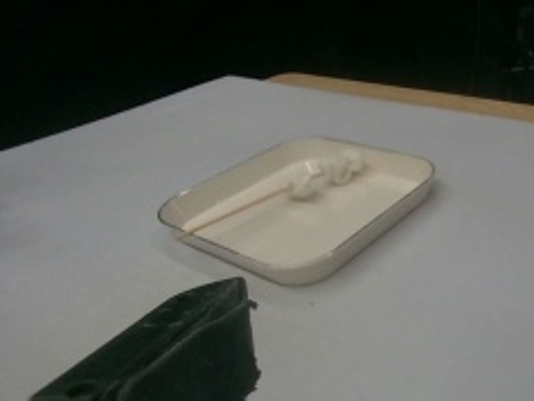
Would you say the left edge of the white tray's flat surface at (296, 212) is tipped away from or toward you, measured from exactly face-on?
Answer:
Away.
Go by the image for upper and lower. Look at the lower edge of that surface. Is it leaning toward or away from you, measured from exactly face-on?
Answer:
Toward.
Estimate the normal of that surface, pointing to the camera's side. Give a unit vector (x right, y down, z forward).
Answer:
x=-0.25, y=-0.86, z=-0.44
